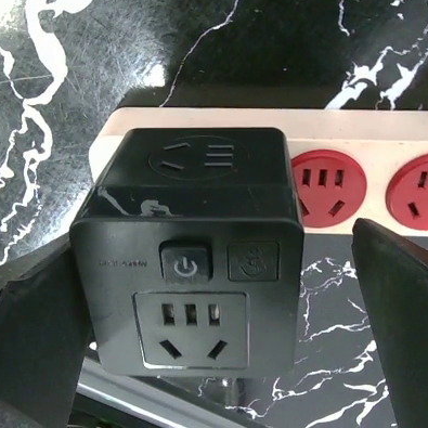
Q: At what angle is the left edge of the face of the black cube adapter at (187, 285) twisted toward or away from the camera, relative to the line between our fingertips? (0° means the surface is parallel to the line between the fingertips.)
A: away by 2°
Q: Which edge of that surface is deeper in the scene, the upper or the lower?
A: lower
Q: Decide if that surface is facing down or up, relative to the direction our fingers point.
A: up
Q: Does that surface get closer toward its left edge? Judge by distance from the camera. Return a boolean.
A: false
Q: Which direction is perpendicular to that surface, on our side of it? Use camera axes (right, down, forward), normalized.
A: (-0.08, 0.52, -0.85)
